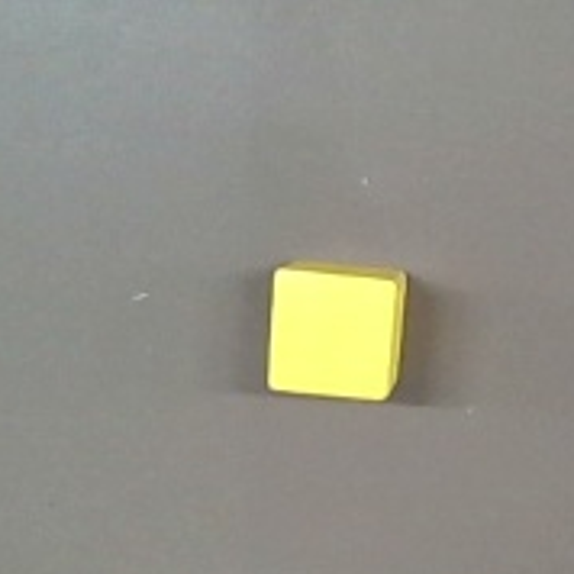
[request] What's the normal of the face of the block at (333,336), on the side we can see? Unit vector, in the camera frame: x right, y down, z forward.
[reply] [-0.16, 0.07, -0.98]
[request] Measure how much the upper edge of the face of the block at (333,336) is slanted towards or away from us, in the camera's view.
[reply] 6° towards
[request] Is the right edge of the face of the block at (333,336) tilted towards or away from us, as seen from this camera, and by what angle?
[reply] 7° towards
